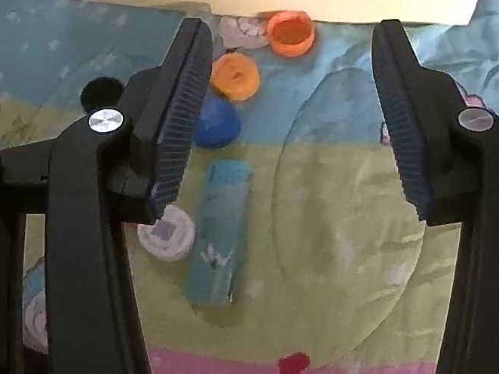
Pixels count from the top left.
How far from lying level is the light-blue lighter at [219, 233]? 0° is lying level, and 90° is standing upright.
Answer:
0 degrees.
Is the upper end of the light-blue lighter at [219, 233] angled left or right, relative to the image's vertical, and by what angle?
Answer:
9 degrees right.
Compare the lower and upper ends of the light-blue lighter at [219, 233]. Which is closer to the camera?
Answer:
Lower.
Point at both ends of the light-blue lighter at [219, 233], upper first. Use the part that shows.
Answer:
[231, 158] and [208, 307]
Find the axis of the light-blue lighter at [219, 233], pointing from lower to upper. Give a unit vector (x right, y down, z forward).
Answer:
[0.12, -0.94, 0.33]
